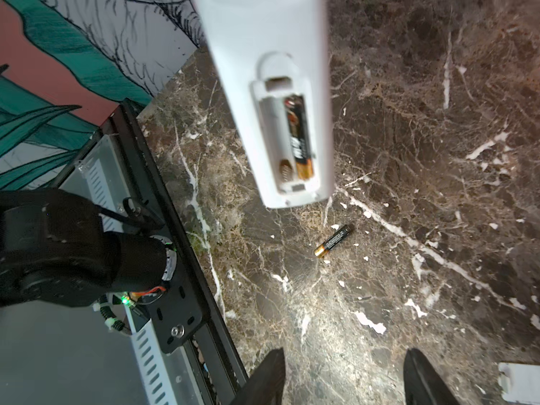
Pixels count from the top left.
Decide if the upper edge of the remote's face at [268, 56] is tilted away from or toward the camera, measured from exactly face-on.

Toward.

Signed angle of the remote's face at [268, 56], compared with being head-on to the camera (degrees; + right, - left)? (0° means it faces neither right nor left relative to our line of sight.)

2

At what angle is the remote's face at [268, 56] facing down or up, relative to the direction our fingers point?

Down by 21°.

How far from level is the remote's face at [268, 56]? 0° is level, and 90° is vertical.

69°.

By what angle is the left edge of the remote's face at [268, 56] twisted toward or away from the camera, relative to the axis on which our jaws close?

Toward by 14°.

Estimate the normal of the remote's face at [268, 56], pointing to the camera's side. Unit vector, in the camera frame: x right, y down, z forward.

x=0.05, y=0.67, z=-0.74

